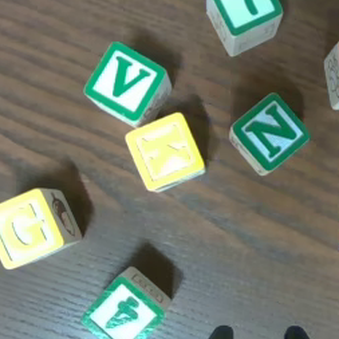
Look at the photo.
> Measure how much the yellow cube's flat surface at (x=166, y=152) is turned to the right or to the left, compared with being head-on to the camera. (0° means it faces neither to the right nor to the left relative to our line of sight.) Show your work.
Normal (right, down, forward): [-0.10, -0.07, -0.99]
Result: 6 degrees to the left.
